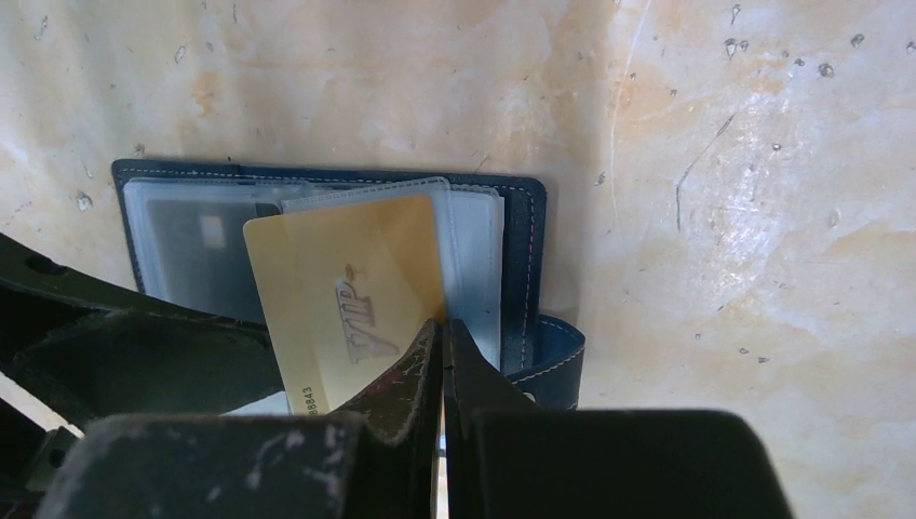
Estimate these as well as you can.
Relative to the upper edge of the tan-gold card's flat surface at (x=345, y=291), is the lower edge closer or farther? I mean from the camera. farther
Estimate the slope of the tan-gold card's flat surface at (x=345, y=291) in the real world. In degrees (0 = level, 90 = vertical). 18 degrees
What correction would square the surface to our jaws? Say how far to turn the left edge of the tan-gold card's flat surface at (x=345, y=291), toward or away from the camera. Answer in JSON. {"turn": "none", "degrees": 0}
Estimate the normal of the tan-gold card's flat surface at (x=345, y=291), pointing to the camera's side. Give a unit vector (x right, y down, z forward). x=0.01, y=0.34, z=-0.94
